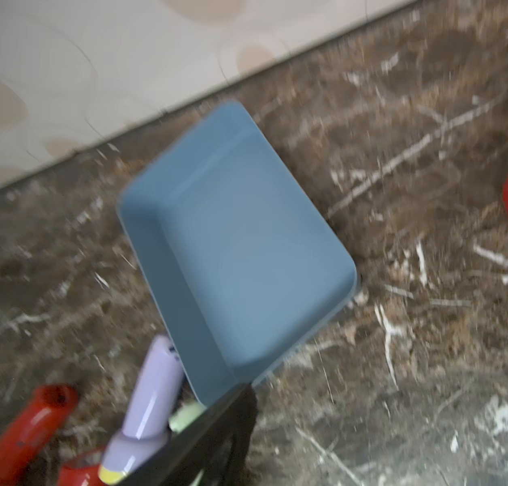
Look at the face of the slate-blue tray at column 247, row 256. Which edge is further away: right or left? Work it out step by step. Normal (right, down, forward): [-0.58, -0.23, -0.78]
Result: Left
